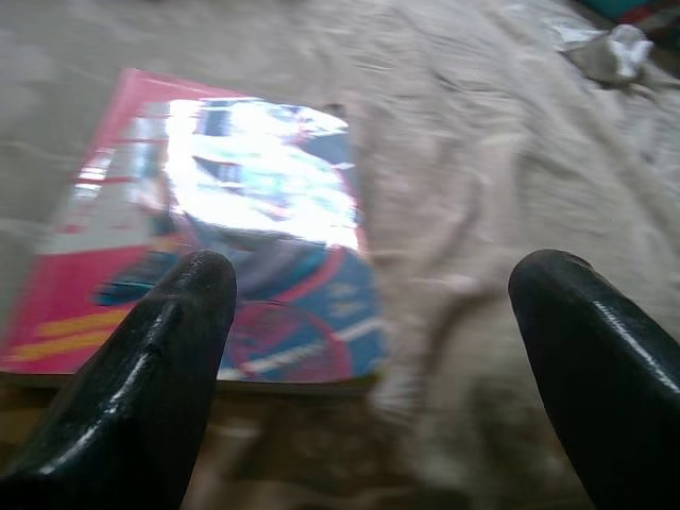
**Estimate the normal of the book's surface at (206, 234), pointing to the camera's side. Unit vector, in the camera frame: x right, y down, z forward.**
[0.25, -0.63, -0.74]

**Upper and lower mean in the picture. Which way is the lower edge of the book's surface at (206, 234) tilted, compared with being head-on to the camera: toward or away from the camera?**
Toward.

